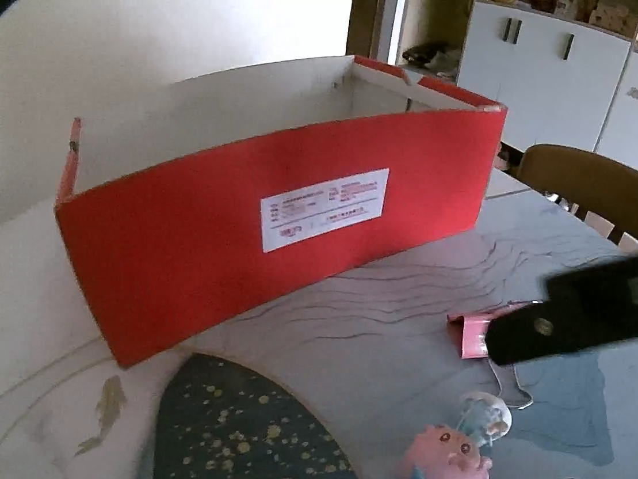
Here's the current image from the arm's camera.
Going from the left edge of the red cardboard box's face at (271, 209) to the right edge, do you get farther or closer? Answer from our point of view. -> farther
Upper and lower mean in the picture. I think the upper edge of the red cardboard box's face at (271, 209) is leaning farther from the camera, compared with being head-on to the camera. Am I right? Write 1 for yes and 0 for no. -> 0
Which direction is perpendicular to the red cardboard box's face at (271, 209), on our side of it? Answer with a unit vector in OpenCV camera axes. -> [0.47, 0.53, -0.70]
